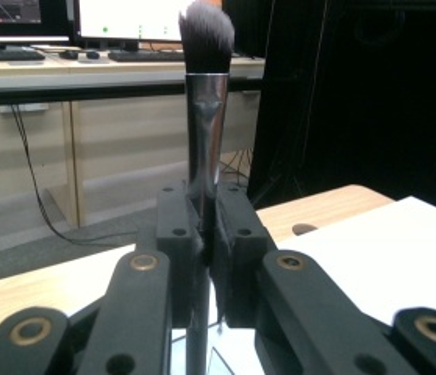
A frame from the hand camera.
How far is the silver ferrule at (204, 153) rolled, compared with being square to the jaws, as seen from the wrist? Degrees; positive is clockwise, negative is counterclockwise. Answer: 1
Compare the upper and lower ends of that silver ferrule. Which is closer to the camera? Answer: upper
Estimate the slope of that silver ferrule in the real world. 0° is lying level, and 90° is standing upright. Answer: 85 degrees
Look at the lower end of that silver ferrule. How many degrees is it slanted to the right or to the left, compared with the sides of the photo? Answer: left by 3 degrees
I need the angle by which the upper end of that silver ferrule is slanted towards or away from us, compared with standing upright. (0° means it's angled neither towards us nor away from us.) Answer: away by 5 degrees
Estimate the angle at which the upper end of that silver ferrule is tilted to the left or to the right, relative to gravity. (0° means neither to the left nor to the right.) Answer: 0 degrees
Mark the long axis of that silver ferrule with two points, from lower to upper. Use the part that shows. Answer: (200, 230) and (209, 73)
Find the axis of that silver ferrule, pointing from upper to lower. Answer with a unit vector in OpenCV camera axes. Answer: x=-0.07, y=0.94, z=0.33
